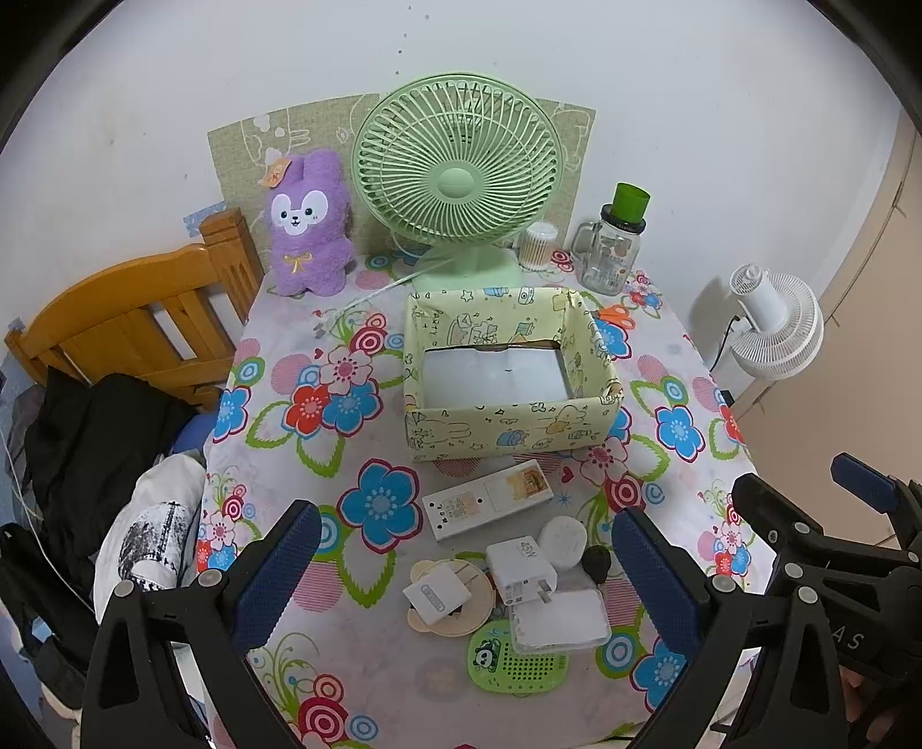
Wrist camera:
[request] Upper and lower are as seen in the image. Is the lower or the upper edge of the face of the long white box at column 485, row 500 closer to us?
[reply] the lower edge
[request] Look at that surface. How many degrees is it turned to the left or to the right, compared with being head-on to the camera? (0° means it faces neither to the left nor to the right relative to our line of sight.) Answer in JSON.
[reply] {"direction": "right", "degrees": 5}
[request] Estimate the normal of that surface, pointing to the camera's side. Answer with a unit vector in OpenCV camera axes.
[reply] (0.03, -0.60, -0.80)
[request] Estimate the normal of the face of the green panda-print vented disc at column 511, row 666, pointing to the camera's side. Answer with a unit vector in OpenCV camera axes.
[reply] (0.04, -0.64, -0.77)
